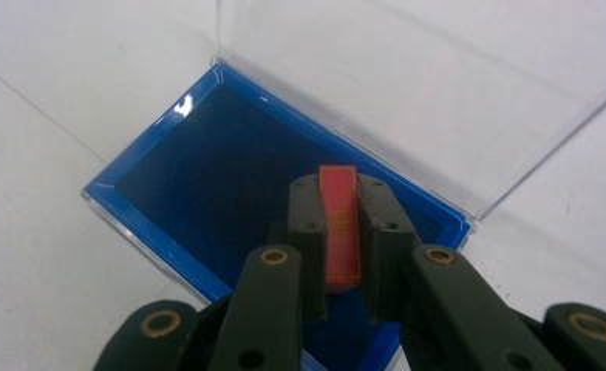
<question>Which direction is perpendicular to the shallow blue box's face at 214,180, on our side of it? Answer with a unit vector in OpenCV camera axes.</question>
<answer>x=-0.01, y=-0.38, z=-0.92</answer>
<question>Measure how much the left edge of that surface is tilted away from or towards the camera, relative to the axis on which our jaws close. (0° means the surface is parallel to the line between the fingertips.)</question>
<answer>0°</answer>
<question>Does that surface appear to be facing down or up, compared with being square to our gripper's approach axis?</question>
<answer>up</answer>
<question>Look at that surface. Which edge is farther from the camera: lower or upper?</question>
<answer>the upper edge</answer>
